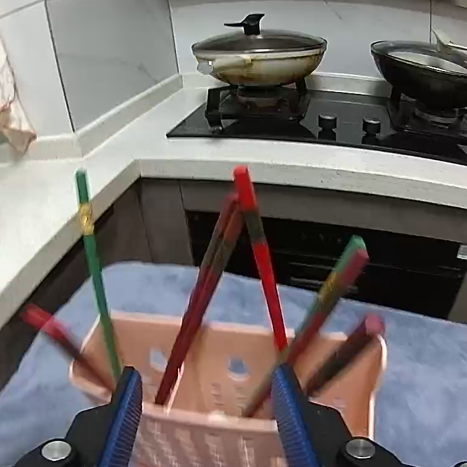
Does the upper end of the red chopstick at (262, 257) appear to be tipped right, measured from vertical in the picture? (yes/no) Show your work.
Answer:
Ends: upper (238, 166); lower (283, 350)
Result: no
